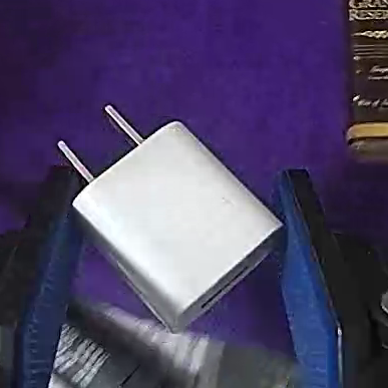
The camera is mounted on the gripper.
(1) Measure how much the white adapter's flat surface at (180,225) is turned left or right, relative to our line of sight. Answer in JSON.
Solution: {"direction": "left", "degrees": 2}
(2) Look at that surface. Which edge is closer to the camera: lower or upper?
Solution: the lower edge
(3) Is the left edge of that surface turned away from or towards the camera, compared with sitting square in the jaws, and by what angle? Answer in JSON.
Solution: {"direction": "away", "degrees": 3}
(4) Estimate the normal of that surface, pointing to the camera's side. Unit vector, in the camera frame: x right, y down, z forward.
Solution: [-0.02, -0.27, -0.96]
